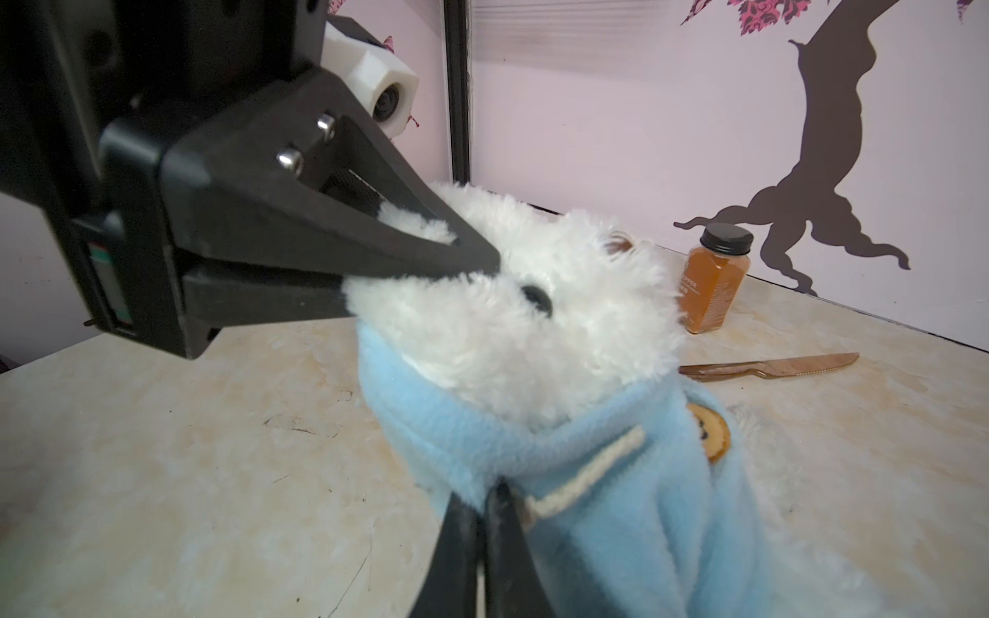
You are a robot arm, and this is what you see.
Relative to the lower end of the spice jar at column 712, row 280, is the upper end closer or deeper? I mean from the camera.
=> Closer.
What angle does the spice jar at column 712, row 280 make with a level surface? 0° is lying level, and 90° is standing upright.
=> 83°.
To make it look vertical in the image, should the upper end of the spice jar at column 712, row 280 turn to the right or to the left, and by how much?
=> Turn it 15° to the left.
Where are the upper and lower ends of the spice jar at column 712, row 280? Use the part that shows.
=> column 727, row 224 and column 698, row 334
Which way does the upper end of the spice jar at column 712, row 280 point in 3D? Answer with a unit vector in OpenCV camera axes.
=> [-0.05, -0.85, -0.52]
